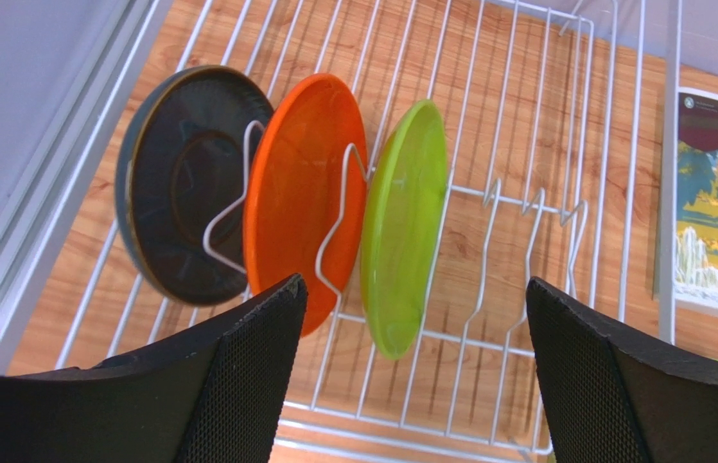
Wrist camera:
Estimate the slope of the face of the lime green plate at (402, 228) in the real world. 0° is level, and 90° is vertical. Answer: 68°
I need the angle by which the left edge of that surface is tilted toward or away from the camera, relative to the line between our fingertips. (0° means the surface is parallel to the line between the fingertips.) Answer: Toward by 72°
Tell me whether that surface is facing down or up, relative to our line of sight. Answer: Down
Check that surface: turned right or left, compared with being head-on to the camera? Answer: Right
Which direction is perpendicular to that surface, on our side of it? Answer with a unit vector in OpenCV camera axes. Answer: x=0.90, y=0.13, z=-0.42
